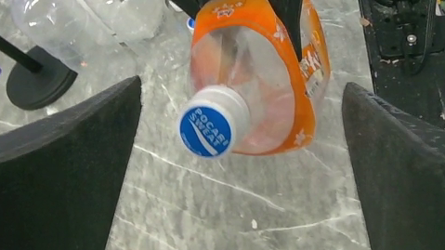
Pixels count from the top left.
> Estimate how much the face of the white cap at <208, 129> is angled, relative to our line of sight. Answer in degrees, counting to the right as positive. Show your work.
Normal (right, down, forward): (-0.34, 0.35, -0.87)
Result: -24
